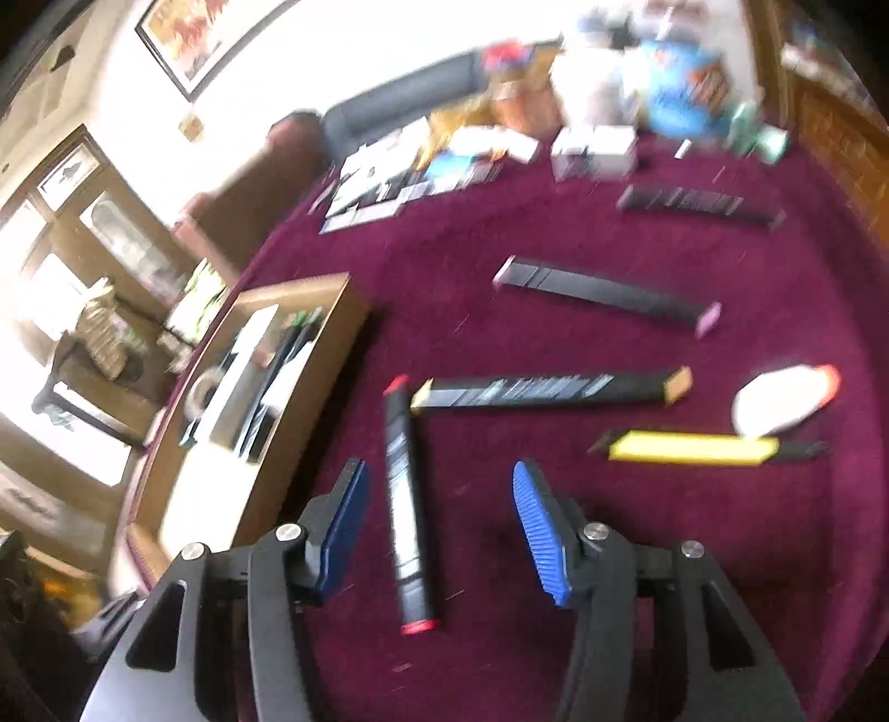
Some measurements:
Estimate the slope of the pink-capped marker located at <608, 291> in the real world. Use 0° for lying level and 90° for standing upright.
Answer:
2 degrees.
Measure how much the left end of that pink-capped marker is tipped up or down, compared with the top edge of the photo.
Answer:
Up by 14 degrees.
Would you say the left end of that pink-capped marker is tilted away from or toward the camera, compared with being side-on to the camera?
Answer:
Away.
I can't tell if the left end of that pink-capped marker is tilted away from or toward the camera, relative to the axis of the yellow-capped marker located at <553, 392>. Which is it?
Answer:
Away.
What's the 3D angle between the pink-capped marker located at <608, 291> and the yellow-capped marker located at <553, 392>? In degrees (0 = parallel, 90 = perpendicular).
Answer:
25 degrees.
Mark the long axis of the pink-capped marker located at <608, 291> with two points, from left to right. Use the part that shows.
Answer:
<494, 269> and <718, 323>
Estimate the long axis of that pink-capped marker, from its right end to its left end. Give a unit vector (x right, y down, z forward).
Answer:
x=-0.74, y=-0.28, z=0.61
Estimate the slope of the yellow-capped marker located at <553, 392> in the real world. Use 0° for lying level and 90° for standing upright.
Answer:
0 degrees.
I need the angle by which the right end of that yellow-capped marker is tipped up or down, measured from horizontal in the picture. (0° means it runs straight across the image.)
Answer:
Up by 2 degrees.
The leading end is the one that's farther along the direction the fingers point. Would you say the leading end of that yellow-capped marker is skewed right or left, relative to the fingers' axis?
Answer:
Left.
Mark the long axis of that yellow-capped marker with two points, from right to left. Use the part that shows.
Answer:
<692, 385> and <411, 396>
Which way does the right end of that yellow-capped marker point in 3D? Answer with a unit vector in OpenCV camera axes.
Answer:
x=0.91, y=-0.07, z=-0.41
